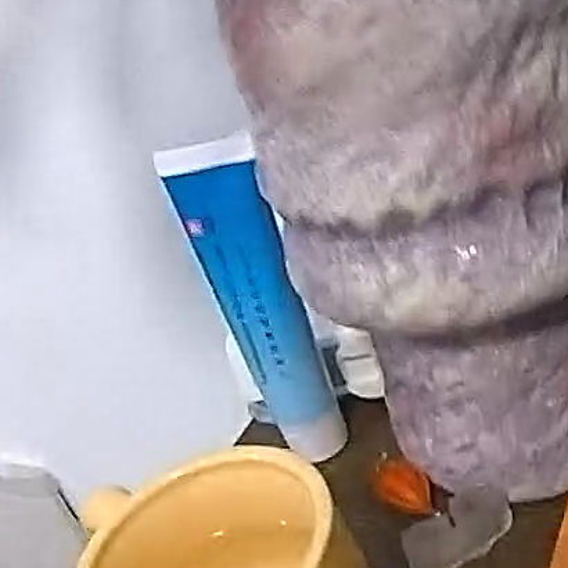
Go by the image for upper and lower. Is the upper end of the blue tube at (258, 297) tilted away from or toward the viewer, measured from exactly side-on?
toward
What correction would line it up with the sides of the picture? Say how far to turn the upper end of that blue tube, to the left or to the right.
turn it 22 deg right
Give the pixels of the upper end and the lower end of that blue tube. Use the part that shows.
(195, 134) and (329, 459)
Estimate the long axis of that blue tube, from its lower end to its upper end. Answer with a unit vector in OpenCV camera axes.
[-0.36, -0.84, -0.41]
